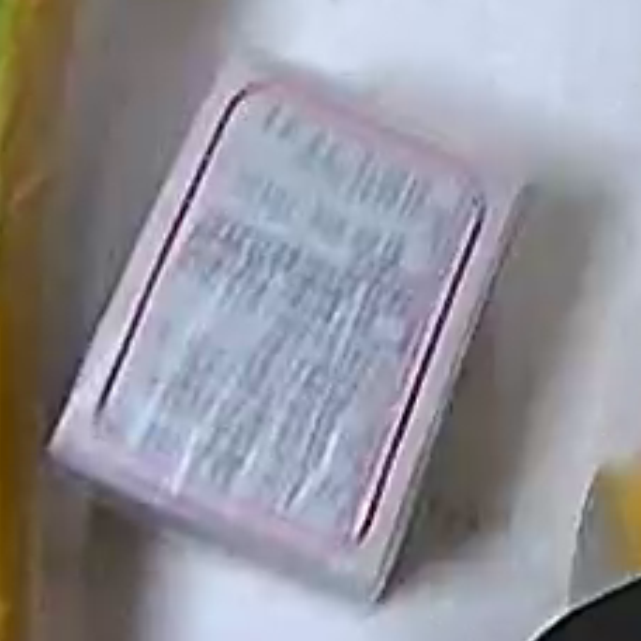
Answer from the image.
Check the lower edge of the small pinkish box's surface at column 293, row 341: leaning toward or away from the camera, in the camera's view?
Toward.
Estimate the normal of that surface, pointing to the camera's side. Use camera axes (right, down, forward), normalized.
(0.01, -0.18, -0.98)
